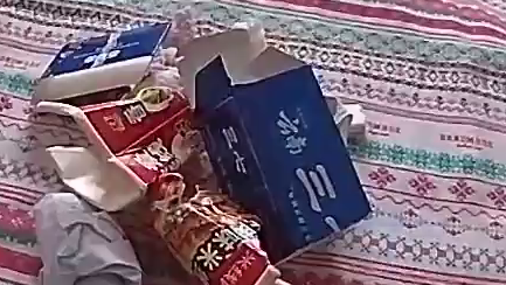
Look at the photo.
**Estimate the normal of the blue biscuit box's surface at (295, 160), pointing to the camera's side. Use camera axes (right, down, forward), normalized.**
x=0.17, y=-0.31, z=-0.94

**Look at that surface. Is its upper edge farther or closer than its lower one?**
Farther

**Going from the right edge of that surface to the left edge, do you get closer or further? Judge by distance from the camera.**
Closer

